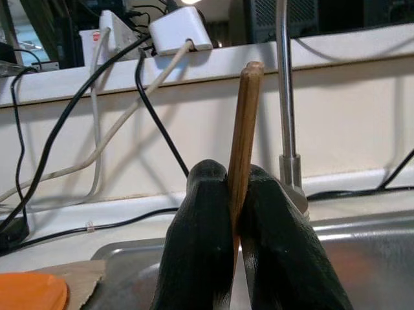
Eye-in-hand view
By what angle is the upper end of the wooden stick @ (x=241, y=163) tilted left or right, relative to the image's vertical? right by 6 deg
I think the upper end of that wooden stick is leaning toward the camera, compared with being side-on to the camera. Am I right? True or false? true
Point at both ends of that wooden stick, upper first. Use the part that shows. (x=251, y=61) and (x=230, y=267)
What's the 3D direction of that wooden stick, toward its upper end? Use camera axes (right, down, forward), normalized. x=0.06, y=-0.95, z=-0.31
